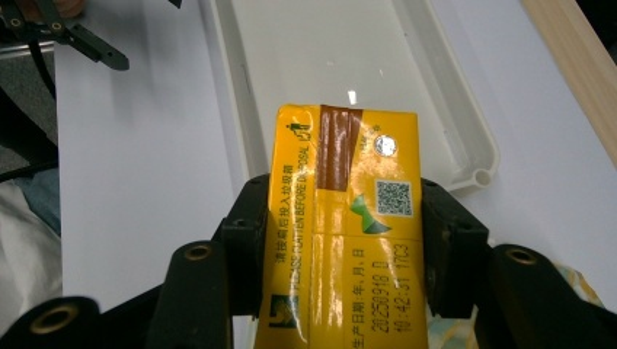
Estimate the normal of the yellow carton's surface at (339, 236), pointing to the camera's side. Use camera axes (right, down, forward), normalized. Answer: [0.01, -0.31, -0.95]
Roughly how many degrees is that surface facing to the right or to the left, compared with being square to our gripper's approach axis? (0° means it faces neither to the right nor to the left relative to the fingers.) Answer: 0°
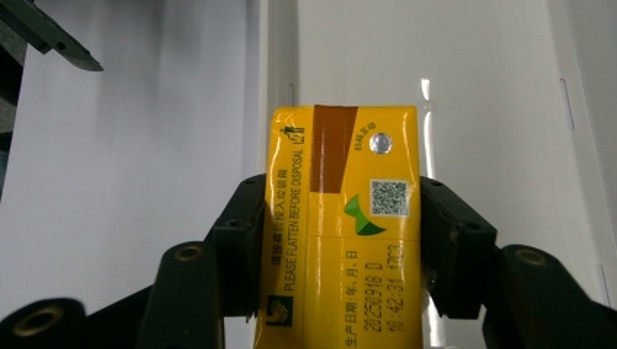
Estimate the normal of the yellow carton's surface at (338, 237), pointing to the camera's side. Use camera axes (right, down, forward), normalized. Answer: [-0.07, -0.24, -0.97]
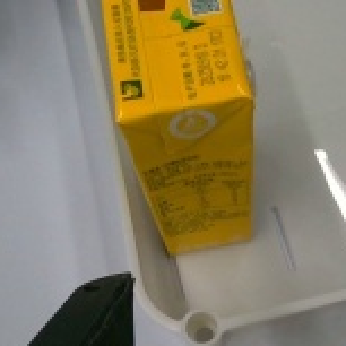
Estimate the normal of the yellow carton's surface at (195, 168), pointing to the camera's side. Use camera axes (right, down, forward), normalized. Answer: [0.15, 0.82, -0.55]
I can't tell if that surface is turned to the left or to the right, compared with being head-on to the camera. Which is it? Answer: to the right
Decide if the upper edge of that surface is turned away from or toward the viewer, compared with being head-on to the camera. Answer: toward the viewer
